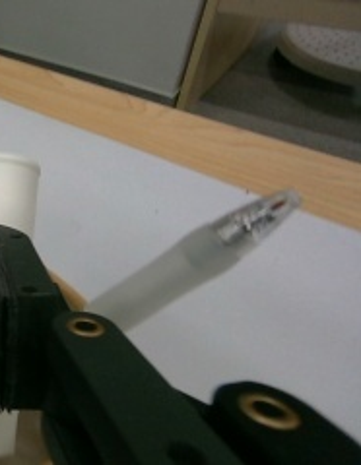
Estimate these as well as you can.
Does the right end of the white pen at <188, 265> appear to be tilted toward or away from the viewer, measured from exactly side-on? Toward.
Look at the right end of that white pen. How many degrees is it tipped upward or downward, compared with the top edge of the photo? Up by 33 degrees.
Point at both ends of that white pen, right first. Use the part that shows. <298, 194> and <97, 324>
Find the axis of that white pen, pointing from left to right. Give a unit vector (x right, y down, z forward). [0.76, -0.61, -0.20]
